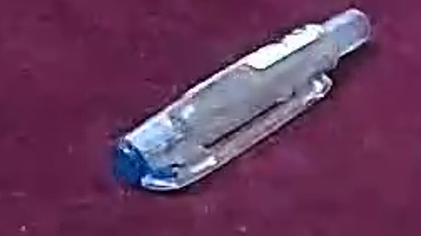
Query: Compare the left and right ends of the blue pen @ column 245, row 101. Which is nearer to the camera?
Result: The left end
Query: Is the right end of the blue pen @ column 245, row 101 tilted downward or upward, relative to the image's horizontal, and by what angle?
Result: Upward by 34 deg
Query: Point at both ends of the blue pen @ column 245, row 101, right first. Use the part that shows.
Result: column 369, row 21 and column 123, row 186
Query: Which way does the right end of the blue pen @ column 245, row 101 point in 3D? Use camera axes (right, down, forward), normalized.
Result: [0.69, -0.47, 0.56]
